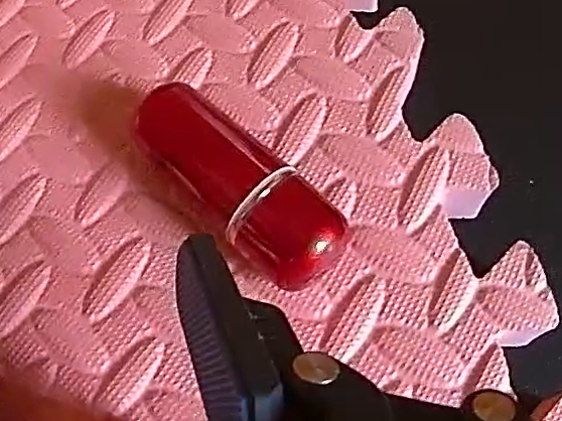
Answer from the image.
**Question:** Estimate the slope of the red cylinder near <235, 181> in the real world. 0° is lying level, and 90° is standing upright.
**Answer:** 0 degrees

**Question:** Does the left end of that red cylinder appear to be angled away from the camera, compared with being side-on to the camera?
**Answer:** Yes

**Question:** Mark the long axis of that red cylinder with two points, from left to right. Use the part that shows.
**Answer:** <147, 95> and <322, 268>

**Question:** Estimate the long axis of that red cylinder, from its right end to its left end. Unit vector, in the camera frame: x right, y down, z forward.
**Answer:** x=-0.69, y=-0.67, z=0.28

